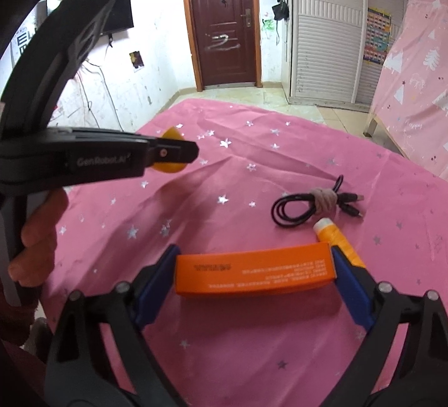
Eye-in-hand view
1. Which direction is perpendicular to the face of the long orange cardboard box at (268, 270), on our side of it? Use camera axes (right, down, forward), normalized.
(-0.17, -0.52, -0.83)
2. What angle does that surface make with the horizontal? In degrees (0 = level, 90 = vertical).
5°
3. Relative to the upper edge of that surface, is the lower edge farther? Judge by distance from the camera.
No
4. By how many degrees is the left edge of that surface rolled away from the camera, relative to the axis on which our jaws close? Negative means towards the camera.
3
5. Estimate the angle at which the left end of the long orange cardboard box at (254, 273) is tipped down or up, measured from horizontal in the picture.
Down by 6°
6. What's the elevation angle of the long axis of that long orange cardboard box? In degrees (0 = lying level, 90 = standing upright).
0°
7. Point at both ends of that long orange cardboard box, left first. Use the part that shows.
(174, 277) and (333, 260)
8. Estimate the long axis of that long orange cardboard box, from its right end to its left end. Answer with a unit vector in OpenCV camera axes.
(-0.99, 0.10, 0.12)
